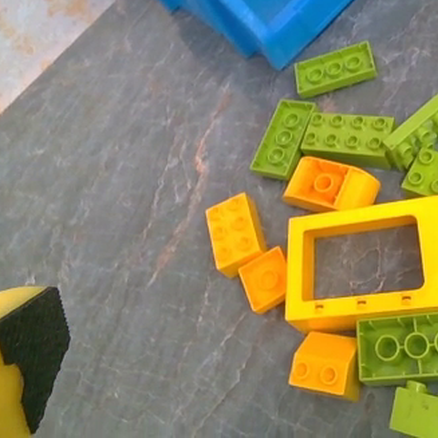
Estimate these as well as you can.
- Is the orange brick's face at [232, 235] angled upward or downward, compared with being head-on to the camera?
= up
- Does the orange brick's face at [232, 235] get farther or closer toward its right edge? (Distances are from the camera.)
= closer
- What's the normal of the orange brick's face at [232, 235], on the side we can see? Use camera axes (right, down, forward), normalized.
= [-0.44, -0.41, -0.80]
